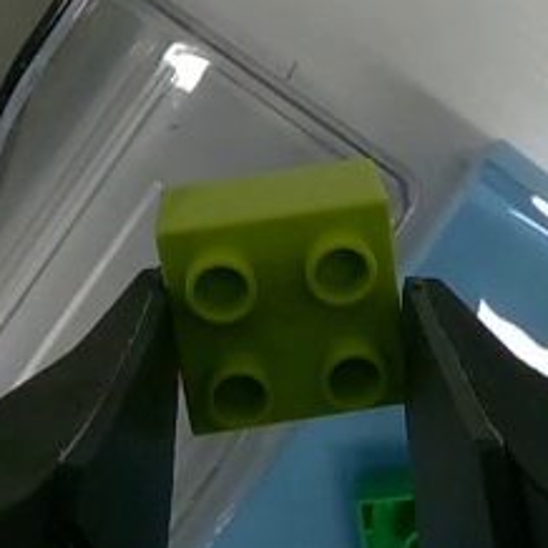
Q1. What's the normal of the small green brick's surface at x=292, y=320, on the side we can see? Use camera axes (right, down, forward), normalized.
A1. (0.05, 0.38, -0.92)

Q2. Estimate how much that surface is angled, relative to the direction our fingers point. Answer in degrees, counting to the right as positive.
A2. 5

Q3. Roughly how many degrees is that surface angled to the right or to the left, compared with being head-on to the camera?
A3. 4° to the right

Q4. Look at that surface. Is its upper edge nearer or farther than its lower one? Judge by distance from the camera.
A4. nearer

